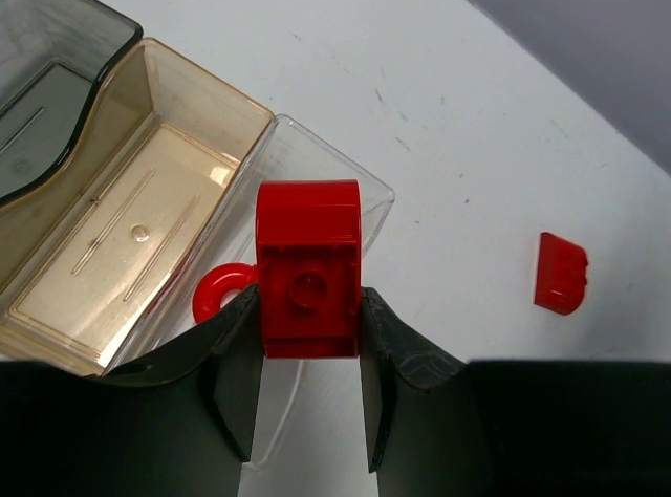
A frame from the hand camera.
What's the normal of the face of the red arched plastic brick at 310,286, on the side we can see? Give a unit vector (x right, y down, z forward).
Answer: (0.03, 0.22, -0.97)
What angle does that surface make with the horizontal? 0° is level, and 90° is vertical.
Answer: 33°.
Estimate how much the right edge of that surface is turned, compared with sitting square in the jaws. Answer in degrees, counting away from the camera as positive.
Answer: 1
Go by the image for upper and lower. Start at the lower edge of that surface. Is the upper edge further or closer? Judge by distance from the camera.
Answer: Closer.
